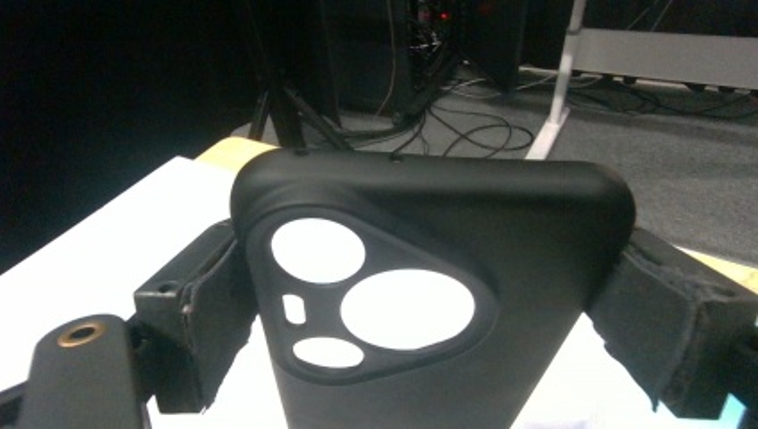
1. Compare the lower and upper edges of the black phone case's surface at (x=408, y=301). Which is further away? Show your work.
Normal (right, down, forward): (-0.01, 0.52, -0.85)
Result: The lower edge.
